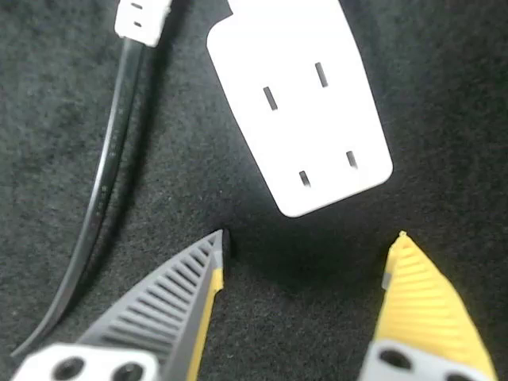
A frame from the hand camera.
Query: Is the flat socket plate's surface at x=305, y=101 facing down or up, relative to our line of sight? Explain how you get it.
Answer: Normal (right, down, forward): [0.05, 0.39, -0.92]
Result: Down
